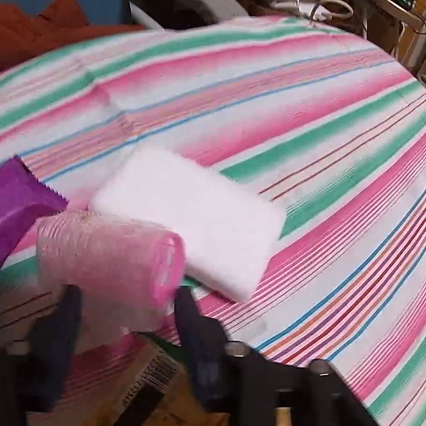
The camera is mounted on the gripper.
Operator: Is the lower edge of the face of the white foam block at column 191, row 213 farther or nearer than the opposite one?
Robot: nearer
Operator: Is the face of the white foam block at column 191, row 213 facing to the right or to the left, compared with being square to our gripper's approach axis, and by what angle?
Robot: to the left by 11 deg
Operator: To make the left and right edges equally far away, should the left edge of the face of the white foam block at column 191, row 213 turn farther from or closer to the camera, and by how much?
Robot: turn it farther from the camera by 4 deg
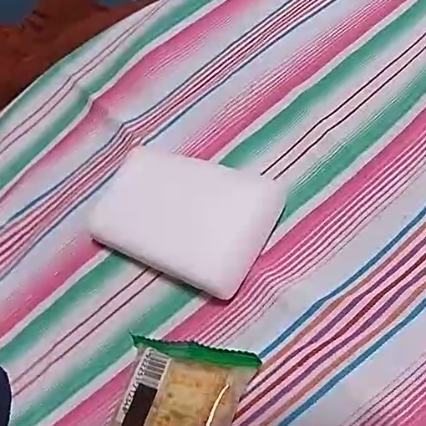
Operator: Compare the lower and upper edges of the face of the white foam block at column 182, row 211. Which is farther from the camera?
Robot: the upper edge
